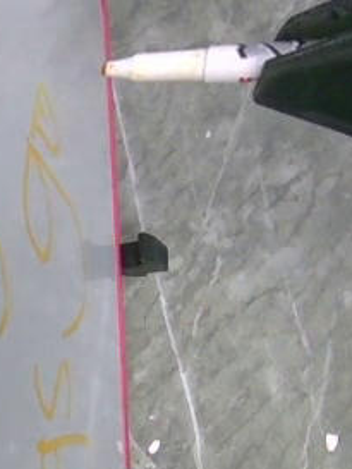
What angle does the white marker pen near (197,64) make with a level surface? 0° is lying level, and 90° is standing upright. 45°.
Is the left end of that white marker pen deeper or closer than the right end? Deeper.
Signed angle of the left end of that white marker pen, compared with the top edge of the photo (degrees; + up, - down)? -4
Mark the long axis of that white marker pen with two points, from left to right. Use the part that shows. (103,71) and (299,57)
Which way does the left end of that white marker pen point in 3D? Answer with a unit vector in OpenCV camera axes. [-0.95, -0.10, 0.30]
